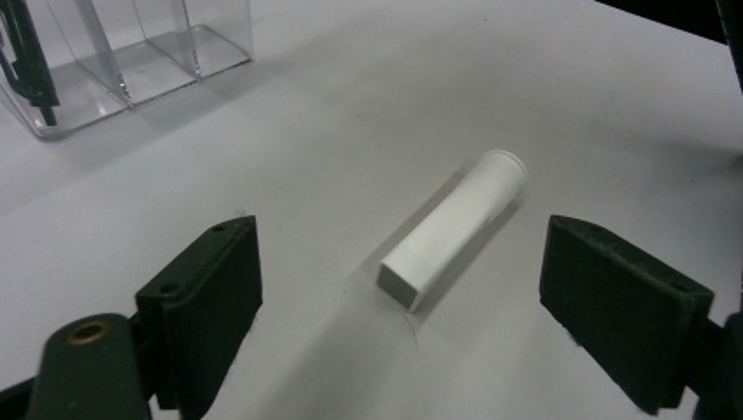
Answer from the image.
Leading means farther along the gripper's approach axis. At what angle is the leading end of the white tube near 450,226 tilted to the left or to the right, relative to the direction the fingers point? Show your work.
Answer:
Ends: upper 517,157; lower 386,291
Axis, lower to upper (right, down, forward): (0.66, -0.54, 0.52)
Fingers: (0.00, -0.30, 0.95)
Result: 45 deg right
